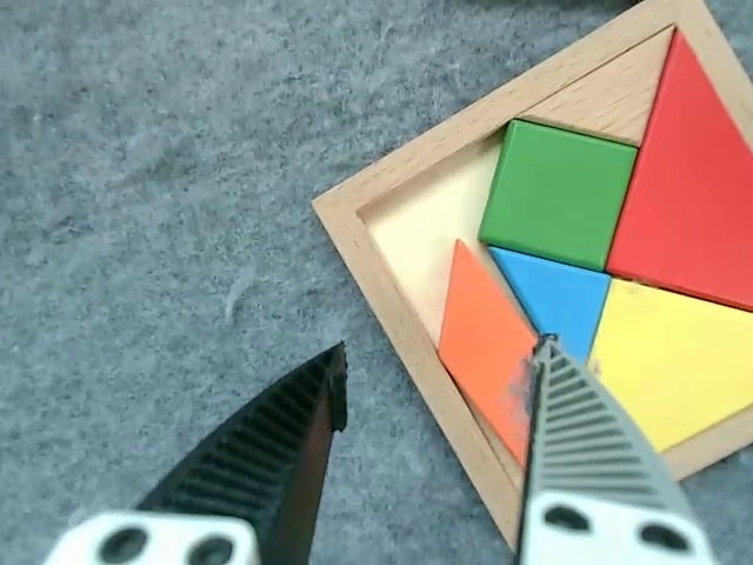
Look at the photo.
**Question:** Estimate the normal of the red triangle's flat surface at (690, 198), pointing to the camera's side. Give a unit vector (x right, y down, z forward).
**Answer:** (-0.07, 0.01, -1.00)

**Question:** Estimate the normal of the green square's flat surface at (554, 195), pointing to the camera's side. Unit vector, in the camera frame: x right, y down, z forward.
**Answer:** (-0.09, 0.01, -1.00)

